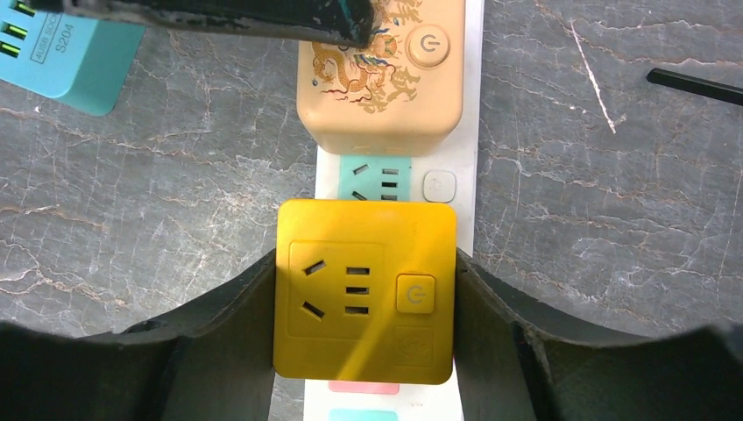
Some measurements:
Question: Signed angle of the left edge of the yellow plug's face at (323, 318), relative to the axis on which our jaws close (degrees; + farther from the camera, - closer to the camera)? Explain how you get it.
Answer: Normal (right, down, forward): [-0.03, -0.05, -1.00]
Line between the fingertips: [1.00, 0.00, 0.00]
Result: 2

